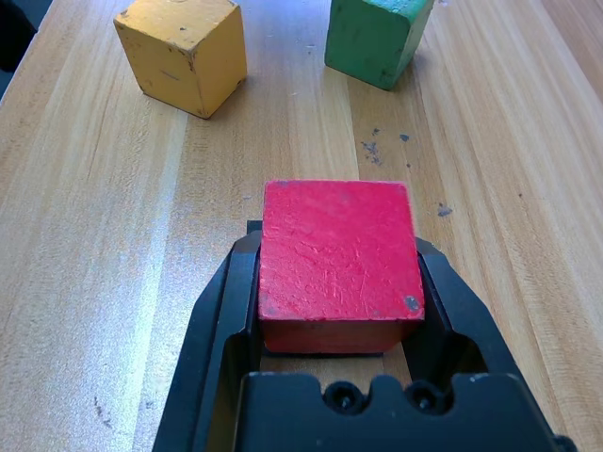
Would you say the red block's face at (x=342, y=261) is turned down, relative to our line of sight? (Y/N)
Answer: N
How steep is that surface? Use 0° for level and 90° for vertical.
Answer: 1 degree
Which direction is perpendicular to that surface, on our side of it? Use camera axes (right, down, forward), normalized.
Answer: x=0.04, y=-0.49, z=-0.87
